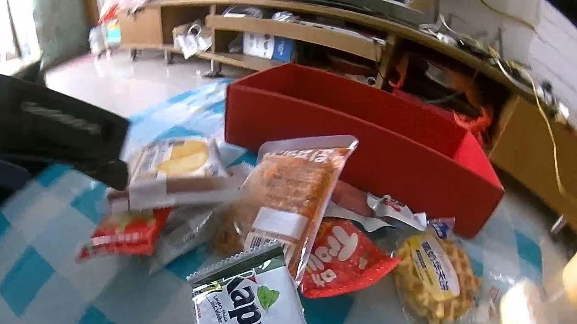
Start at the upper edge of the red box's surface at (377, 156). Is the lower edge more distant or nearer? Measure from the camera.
More distant
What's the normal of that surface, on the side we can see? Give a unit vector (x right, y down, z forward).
(-0.33, 0.45, -0.83)
